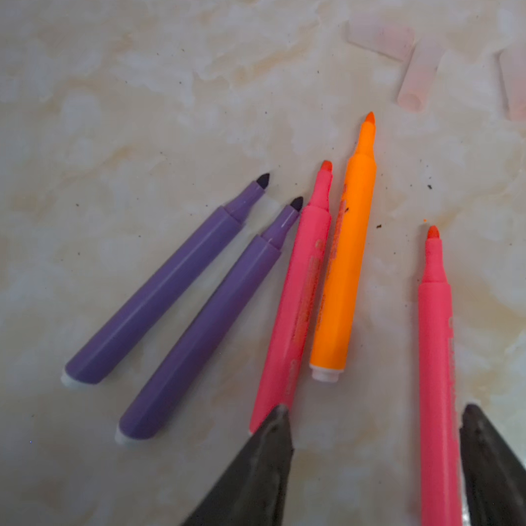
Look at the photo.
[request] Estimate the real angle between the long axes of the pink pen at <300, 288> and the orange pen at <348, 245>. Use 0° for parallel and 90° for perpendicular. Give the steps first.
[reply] Ends: upper <328, 161>; lower <266, 434>
Axis, lower to upper (right, down, forward): [0.24, -0.96, 0.13]
Other ends: upper <372, 112>; lower <323, 381>
Other axis, lower to upper: [0.23, -0.96, 0.14]
Result: 1°
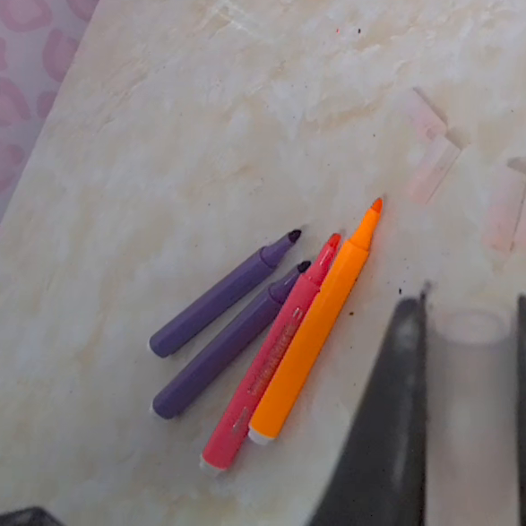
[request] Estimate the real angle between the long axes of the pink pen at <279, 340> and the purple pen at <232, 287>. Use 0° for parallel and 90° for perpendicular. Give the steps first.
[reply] Ends: upper <337, 234>; lower <209, 467>
Axis, lower to upper (right, down, forward): [0.50, -0.84, -0.20]
Other ends: right <301, 231>; left <153, 352>
Other axis, left to right: [0.67, -0.48, -0.56]
Result: 31°
